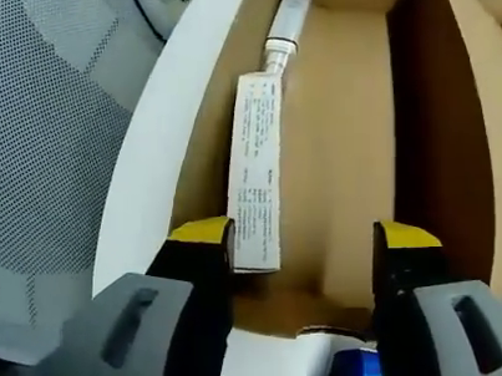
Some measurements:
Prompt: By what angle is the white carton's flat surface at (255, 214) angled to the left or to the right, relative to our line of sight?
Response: 5 degrees to the left

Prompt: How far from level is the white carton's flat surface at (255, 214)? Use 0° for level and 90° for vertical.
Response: 5 degrees

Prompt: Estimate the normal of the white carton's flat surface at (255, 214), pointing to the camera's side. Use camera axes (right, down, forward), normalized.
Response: [-0.10, -0.20, -0.97]

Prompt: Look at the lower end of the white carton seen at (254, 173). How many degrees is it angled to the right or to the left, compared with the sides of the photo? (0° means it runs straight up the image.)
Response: 0 degrees

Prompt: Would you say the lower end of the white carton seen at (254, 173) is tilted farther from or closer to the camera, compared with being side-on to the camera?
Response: closer to the camera

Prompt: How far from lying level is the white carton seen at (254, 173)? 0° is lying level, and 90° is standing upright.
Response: 8 degrees

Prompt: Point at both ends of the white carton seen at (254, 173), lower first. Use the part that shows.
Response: (256, 272) and (257, 73)

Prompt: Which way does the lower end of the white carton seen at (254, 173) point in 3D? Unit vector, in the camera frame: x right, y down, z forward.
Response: [-0.02, 0.94, -0.33]

